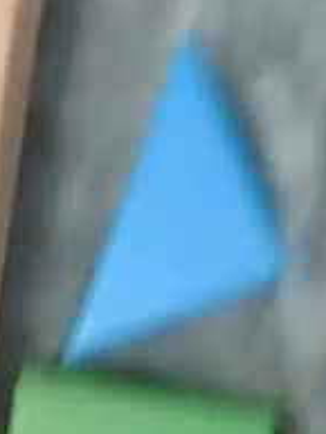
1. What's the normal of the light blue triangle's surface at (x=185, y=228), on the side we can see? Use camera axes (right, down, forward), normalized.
x=-0.26, y=0.00, z=-0.97
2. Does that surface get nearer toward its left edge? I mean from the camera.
no
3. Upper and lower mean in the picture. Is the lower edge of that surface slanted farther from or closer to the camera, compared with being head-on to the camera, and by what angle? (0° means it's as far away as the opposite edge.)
0 degrees
